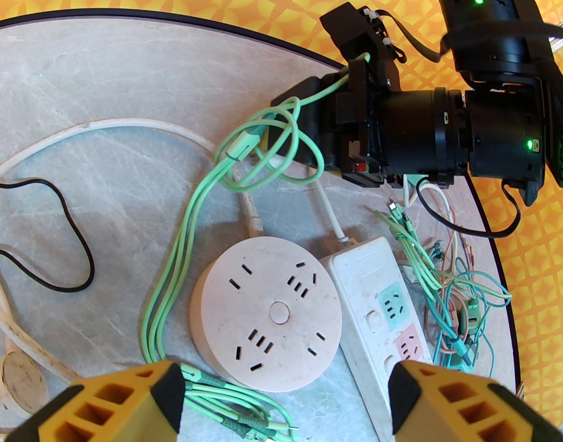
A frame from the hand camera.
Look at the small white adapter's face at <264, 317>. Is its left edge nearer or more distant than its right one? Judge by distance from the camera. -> nearer
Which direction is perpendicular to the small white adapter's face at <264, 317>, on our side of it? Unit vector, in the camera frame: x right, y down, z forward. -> [0.51, -0.39, -0.77]
